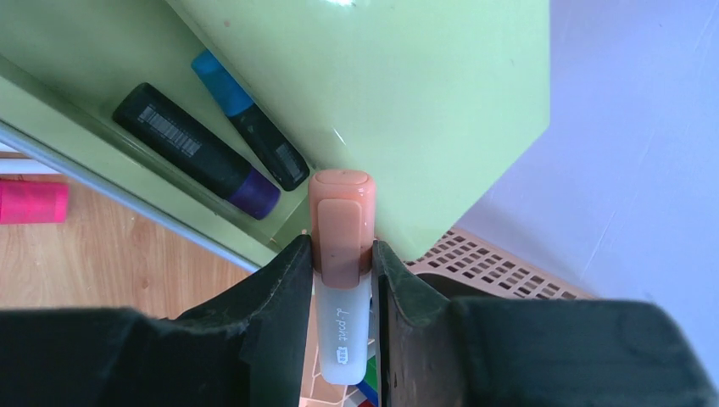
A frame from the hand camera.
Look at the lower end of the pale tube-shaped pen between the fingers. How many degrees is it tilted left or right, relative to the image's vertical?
Left by 1 degree
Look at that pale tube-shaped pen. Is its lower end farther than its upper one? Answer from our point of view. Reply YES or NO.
YES
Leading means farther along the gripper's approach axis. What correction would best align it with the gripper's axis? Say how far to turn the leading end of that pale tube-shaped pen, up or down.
Turn it down by 69 degrees
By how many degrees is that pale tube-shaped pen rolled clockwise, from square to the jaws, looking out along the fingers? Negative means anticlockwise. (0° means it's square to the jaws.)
3
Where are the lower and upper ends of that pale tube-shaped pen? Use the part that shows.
340,384 and 345,169
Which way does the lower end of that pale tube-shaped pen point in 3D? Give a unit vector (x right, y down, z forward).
(-0.04, 0.87, 0.49)
